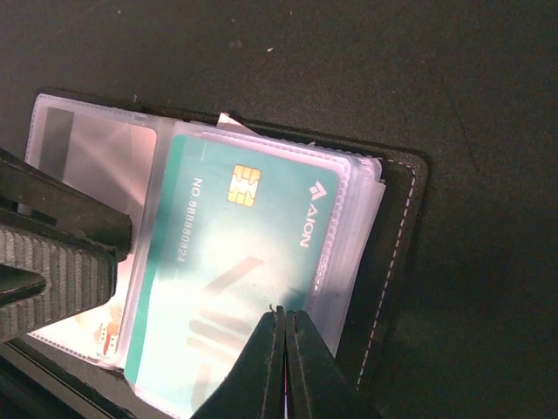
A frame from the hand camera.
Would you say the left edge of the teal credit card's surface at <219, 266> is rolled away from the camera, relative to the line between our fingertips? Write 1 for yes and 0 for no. 1
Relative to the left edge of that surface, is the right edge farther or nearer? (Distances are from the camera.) nearer
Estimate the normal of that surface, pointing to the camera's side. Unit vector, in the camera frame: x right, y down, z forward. (-0.30, 0.07, -0.95)
